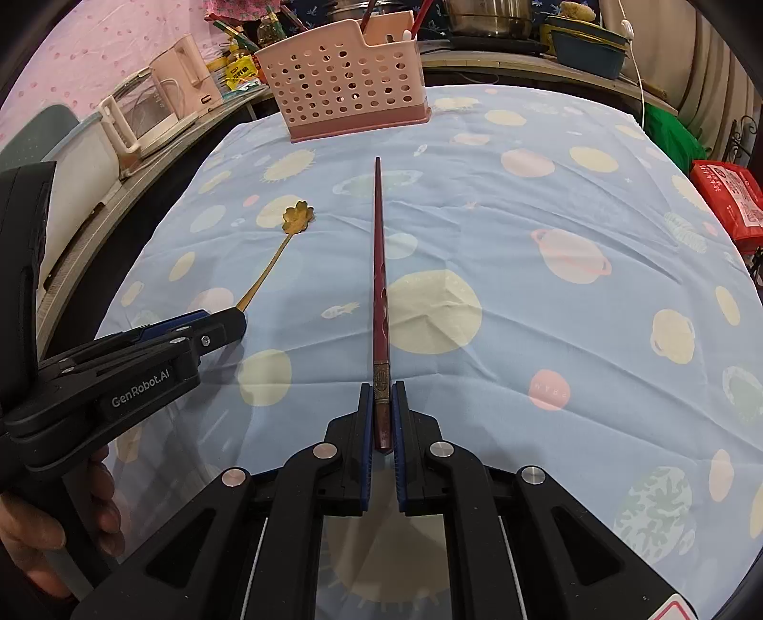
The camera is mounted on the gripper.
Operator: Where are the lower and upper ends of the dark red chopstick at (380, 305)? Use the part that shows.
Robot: (383, 453) and (377, 157)
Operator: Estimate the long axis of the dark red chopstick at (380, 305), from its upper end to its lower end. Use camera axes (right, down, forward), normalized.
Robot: [0.02, 0.80, -0.60]
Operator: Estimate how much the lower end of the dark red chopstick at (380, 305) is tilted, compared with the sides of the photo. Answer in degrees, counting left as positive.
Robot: -1
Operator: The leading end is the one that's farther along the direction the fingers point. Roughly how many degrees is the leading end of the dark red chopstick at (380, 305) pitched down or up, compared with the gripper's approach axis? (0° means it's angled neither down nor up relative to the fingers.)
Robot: 40 degrees up
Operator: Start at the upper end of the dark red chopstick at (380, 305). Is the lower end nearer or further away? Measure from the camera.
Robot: nearer
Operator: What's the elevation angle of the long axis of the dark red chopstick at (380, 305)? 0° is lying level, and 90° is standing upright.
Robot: 2 degrees
